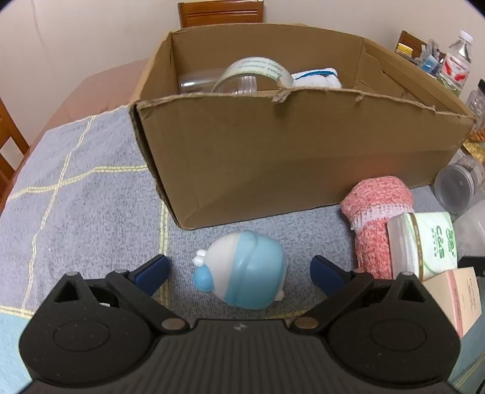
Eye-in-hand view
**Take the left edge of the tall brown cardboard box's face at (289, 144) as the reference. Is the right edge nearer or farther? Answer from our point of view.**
Farther

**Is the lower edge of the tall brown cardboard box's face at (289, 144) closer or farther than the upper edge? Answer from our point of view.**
Farther

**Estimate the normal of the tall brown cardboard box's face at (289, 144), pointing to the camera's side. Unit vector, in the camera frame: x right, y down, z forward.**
(0.16, 0.80, -0.57)

